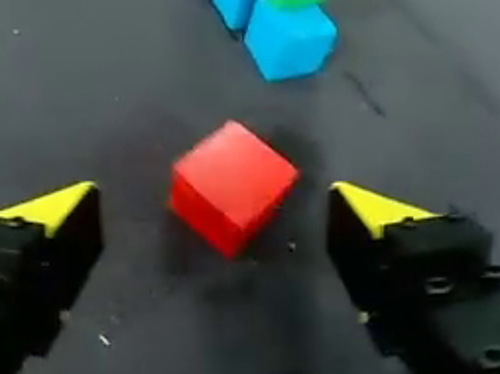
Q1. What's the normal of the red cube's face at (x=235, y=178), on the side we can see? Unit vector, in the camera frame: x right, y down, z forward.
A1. x=0.19, y=-0.44, z=-0.88

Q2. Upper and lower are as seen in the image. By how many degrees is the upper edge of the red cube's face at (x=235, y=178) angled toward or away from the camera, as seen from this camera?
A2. Away by 28°

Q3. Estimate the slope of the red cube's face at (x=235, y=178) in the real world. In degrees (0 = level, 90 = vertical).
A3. 2°

